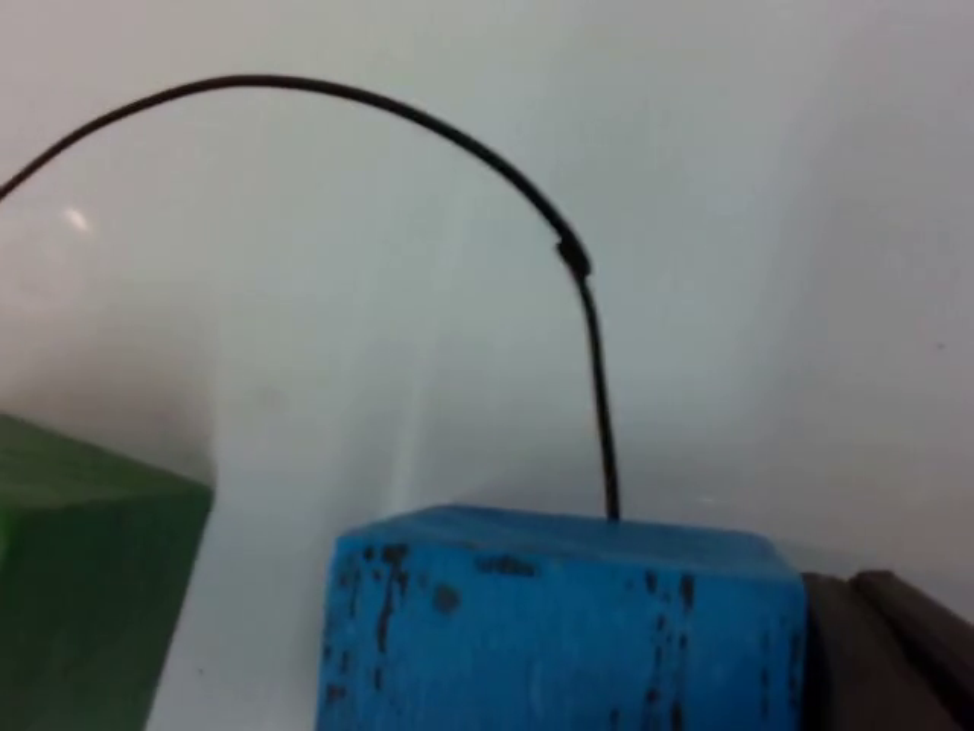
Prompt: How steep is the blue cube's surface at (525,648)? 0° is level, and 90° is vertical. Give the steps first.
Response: Normal (right, down, forward): [-0.16, -0.17, -0.97]
Up: [-0.18, -0.13, -0.98]
Result: 3 degrees

